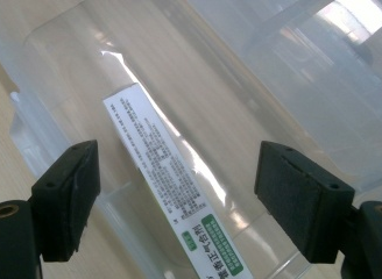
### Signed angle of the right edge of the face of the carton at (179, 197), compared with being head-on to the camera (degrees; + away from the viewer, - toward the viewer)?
3

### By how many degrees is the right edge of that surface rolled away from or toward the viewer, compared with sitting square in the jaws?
3 degrees toward.

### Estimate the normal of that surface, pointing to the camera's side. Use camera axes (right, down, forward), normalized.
x=0.10, y=-0.21, z=-0.97

